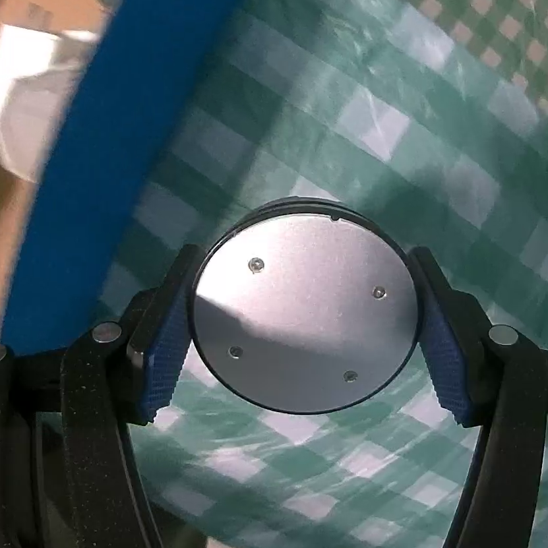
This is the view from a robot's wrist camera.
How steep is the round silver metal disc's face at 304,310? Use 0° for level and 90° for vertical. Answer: 2 degrees
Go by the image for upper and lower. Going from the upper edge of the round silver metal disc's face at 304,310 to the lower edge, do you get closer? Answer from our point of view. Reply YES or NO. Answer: NO
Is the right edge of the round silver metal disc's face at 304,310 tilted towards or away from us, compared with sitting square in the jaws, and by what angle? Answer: 0 degrees
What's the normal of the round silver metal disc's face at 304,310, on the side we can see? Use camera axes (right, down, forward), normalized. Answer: [-0.08, 0.30, -0.95]
